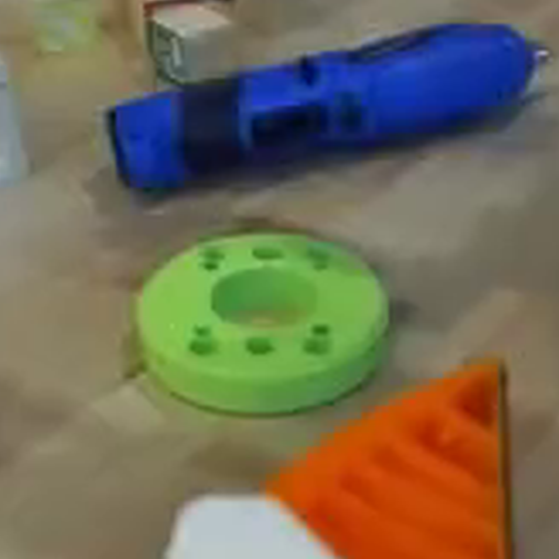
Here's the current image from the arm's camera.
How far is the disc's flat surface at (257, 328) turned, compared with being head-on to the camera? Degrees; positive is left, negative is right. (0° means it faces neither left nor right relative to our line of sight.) 5
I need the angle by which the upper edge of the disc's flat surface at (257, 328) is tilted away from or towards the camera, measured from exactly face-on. away from the camera by 52 degrees
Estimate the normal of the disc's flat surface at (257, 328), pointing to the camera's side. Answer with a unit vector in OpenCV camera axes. (-0.04, -0.81, -0.59)
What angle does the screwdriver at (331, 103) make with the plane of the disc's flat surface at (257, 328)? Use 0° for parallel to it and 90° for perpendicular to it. 4 degrees
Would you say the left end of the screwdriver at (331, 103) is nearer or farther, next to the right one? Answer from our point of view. nearer
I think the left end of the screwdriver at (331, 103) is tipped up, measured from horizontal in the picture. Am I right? no
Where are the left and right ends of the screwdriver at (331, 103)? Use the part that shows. (112, 155) and (543, 53)
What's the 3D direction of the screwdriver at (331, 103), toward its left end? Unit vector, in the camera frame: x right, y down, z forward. (-0.94, 0.28, -0.22)
